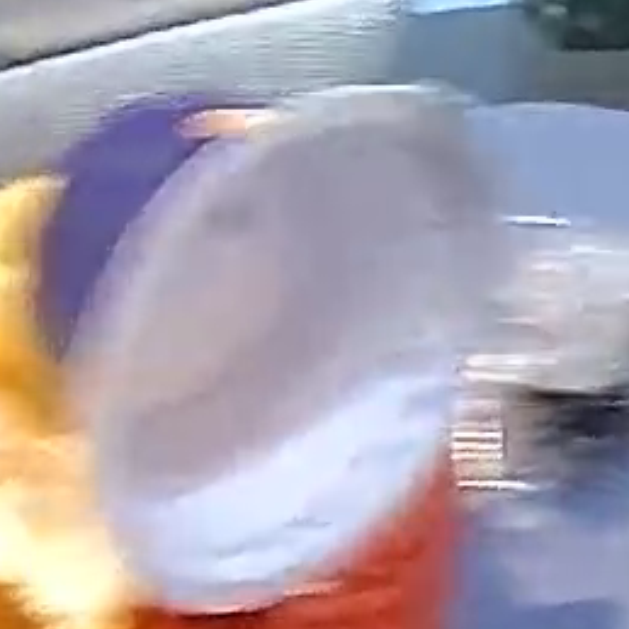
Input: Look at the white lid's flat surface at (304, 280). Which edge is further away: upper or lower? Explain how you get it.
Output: Normal (right, down, forward): x=0.43, y=0.47, z=-0.77
Result: Lower
